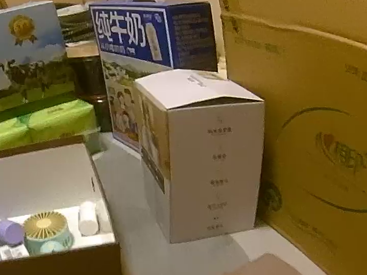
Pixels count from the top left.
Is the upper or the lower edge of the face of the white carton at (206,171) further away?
Lower.
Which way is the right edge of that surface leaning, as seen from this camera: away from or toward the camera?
Away.
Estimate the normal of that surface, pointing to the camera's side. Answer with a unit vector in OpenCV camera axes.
[0.37, 0.36, -0.86]
